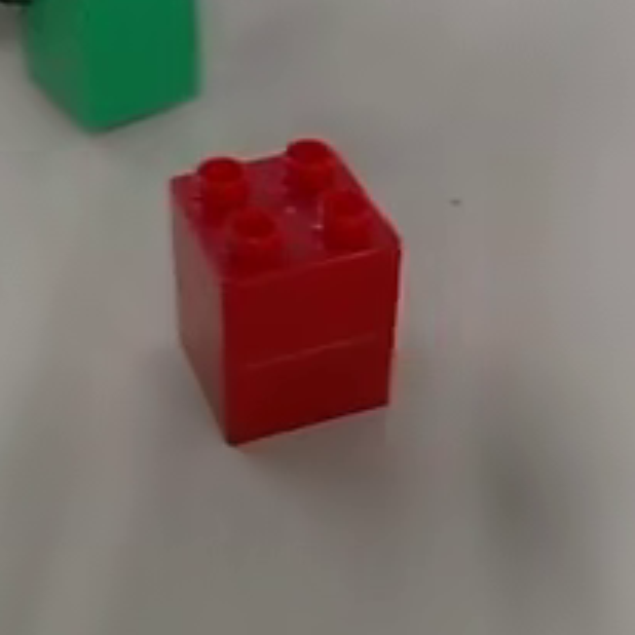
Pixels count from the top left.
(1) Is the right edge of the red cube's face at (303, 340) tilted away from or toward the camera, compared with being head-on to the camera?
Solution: away
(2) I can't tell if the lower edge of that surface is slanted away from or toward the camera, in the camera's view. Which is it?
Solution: away
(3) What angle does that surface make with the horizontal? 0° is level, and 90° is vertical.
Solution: 89 deg
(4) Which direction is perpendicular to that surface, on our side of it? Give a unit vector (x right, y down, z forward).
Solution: [0.34, 0.62, -0.71]
